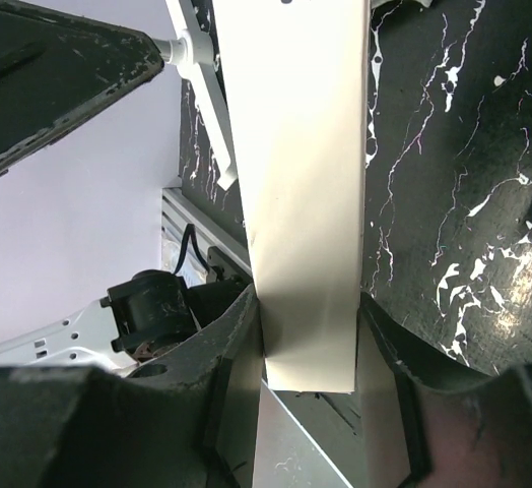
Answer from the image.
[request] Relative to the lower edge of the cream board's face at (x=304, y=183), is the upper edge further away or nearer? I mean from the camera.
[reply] Nearer.
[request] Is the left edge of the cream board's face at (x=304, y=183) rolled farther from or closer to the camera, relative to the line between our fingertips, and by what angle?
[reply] Farther from the camera by 3 deg.
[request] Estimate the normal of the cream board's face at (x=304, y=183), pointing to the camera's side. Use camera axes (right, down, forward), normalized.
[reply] x=-0.16, y=0.50, z=-0.85
